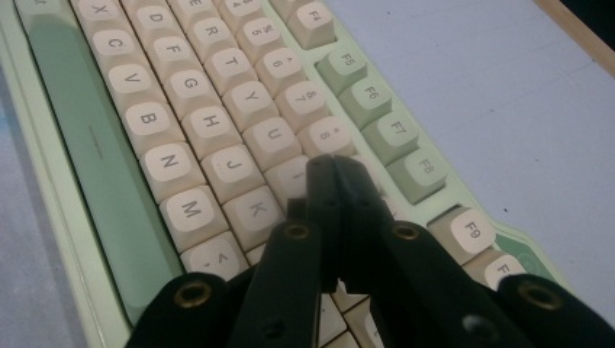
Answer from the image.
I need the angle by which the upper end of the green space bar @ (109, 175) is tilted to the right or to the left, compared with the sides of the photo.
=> To the left by 21°
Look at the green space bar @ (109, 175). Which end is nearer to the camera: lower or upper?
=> The lower end
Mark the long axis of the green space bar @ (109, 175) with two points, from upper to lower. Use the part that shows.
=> (48, 18) and (160, 309)
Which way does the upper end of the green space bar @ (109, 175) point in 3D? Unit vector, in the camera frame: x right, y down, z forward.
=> x=-0.50, y=-0.82, z=0.28
